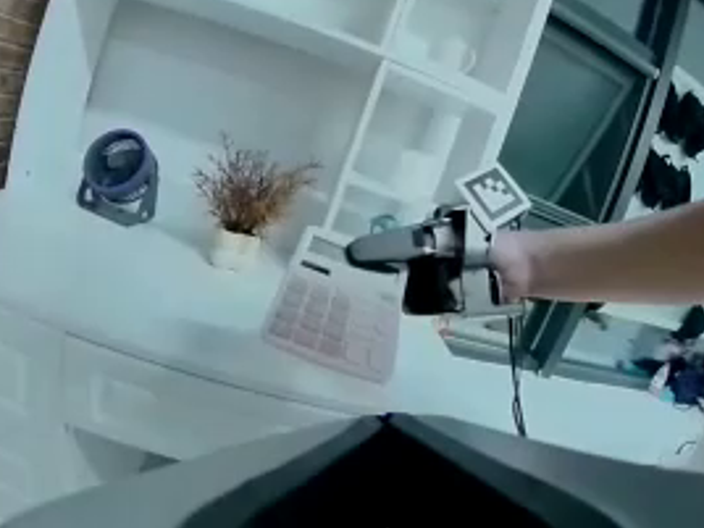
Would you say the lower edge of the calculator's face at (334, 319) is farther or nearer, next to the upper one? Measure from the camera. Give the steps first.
Normal (right, down, forward): x=0.26, y=-0.63, z=-0.73
Result: nearer
